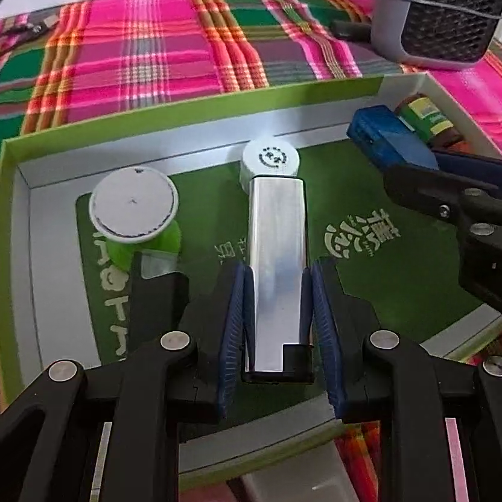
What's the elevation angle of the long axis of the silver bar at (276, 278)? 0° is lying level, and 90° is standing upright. 2°.
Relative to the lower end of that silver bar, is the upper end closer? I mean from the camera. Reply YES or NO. NO
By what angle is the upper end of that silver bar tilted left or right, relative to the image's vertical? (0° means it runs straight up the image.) Left by 1°.
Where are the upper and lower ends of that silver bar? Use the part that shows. (275, 176) and (277, 380)
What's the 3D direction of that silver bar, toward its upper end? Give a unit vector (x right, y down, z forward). (0.03, -0.90, 0.44)
